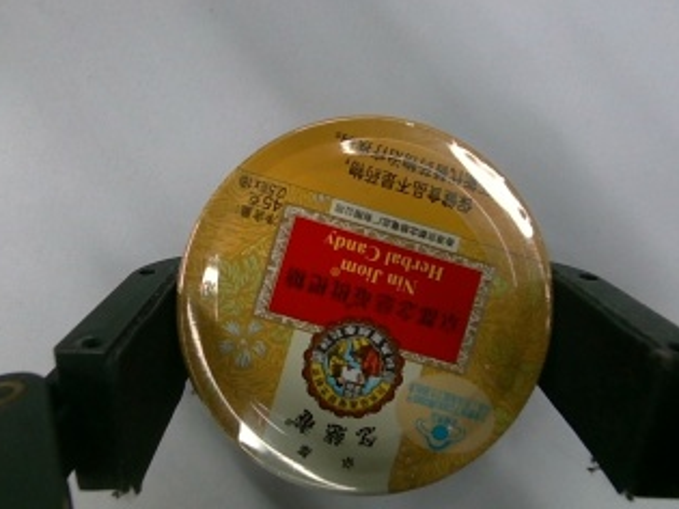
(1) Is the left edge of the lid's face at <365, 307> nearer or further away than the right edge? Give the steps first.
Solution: Normal (right, down, forward): x=0.14, y=0.01, z=-0.99
Result: nearer
